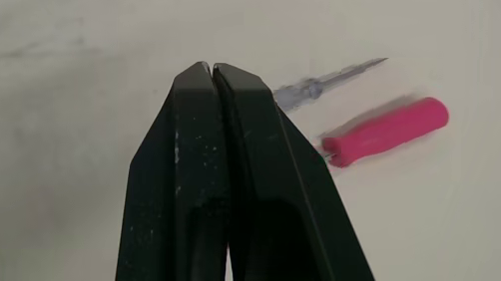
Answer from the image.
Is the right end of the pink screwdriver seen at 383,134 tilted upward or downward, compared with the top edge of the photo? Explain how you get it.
Ends: right 446,108; left 325,157
Result: Up.

